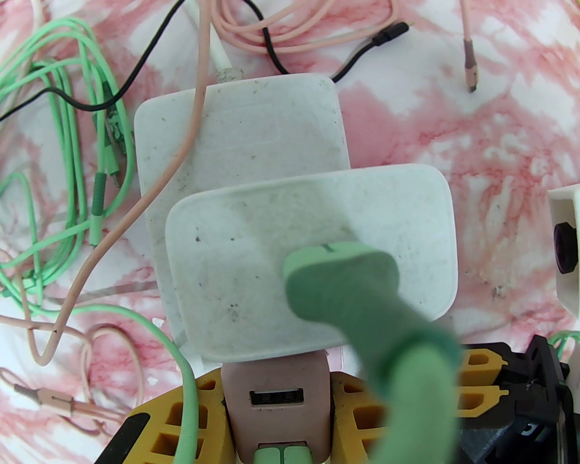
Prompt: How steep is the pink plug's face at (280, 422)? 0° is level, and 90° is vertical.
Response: 5 deg

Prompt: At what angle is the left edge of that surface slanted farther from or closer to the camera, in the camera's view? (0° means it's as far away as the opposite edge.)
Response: 1 deg closer

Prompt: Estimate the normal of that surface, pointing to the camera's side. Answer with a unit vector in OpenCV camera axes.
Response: (0.04, 0.04, -1.00)

